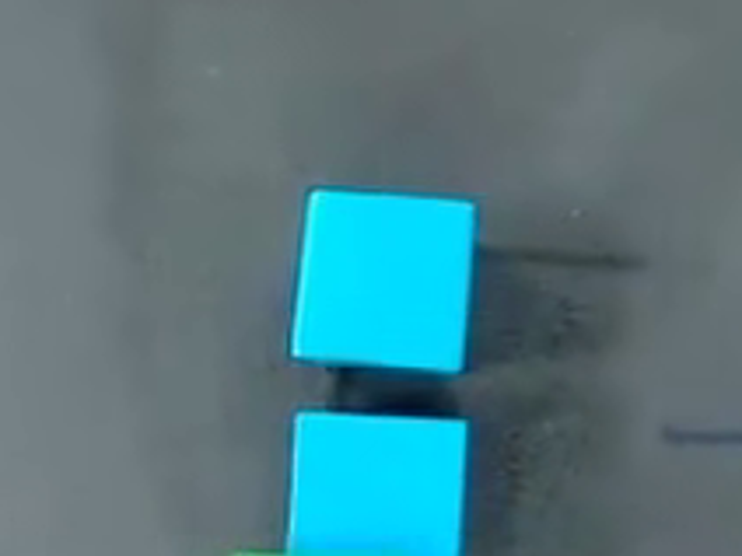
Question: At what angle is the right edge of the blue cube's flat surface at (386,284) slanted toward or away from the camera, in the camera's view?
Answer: 4 deg toward.

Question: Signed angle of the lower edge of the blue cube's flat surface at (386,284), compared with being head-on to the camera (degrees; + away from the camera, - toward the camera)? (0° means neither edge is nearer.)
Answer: -8

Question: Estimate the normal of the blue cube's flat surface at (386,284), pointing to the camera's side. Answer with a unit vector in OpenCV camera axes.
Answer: (-0.09, -0.15, -0.98)

